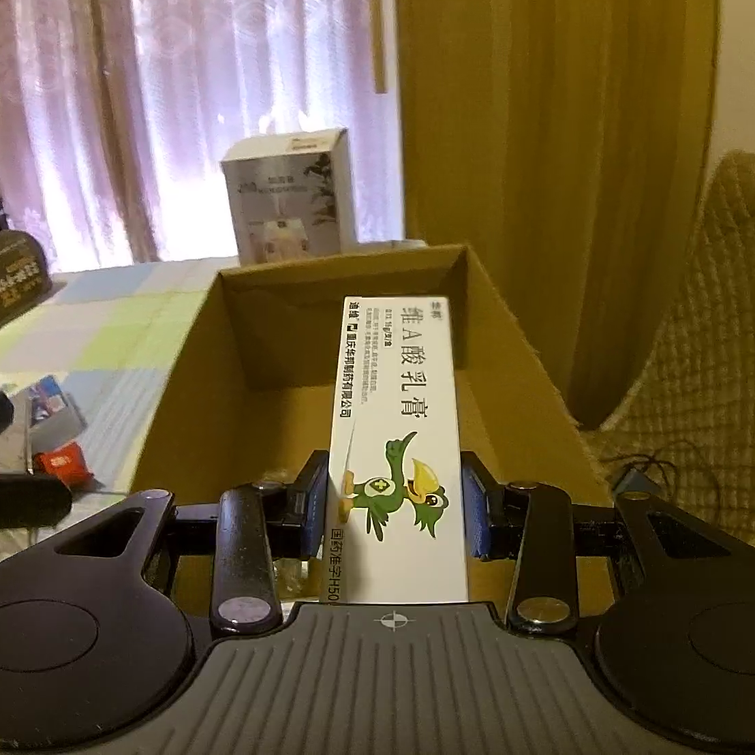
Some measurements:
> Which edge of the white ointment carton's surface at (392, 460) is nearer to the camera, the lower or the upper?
lower
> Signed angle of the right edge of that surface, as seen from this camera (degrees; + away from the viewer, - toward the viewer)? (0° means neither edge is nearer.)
-2
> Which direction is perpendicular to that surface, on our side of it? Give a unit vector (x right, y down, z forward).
[-0.05, -0.61, -0.79]
